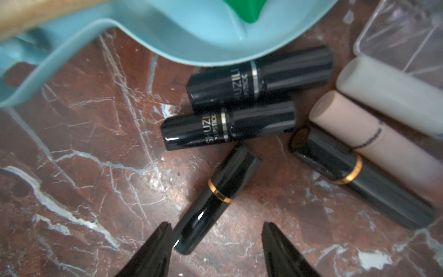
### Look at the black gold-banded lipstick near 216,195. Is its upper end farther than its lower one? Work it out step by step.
Ends: upper 249,148; lower 177,252
Axis, lower to upper (right, down, forward): [0.57, -0.81, -0.11]
Result: no

